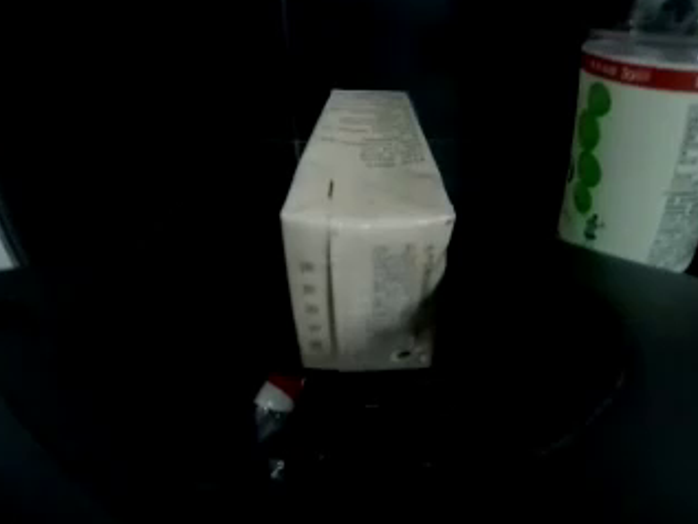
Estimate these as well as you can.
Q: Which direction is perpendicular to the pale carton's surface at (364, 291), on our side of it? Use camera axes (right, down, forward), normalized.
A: [-0.04, 0.65, -0.76]
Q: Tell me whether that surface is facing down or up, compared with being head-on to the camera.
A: down
